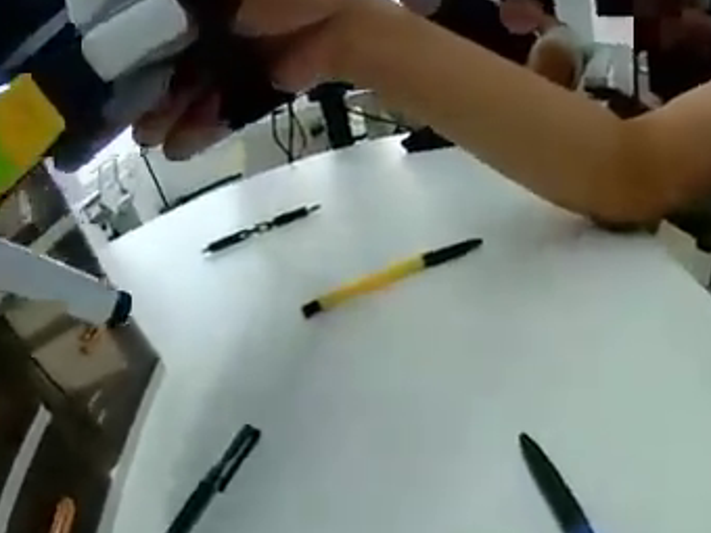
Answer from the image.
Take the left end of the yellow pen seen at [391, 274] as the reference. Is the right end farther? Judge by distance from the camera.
yes
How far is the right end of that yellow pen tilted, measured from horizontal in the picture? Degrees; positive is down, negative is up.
-22
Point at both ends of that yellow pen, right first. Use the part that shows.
[482, 241] and [302, 313]
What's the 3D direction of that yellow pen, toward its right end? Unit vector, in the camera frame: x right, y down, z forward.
x=0.91, y=-0.38, z=0.14
